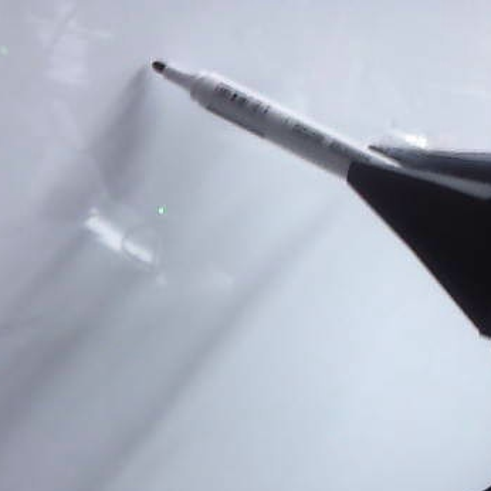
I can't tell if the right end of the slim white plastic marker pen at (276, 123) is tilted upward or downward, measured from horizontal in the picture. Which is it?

Down

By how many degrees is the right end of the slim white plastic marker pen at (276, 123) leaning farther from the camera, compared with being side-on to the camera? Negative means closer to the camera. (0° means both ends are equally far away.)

-24

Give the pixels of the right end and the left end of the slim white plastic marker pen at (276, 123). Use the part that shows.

(389, 178) and (153, 62)

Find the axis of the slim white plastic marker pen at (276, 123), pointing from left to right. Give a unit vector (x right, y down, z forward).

[0.82, 0.43, -0.37]

